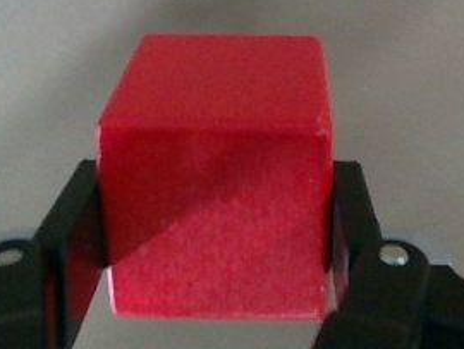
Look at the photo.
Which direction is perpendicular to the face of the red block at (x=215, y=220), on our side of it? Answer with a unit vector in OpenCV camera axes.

(-0.07, 0.49, -0.87)

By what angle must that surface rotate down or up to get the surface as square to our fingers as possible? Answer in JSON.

{"turn": "up", "degrees": 5}

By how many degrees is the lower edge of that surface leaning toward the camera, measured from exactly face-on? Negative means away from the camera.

-33

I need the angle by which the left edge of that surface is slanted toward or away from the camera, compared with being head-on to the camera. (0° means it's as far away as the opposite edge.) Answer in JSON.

{"direction": "away", "degrees": 6}

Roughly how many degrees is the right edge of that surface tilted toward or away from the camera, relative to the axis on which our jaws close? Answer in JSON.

{"direction": "toward", "degrees": 2}

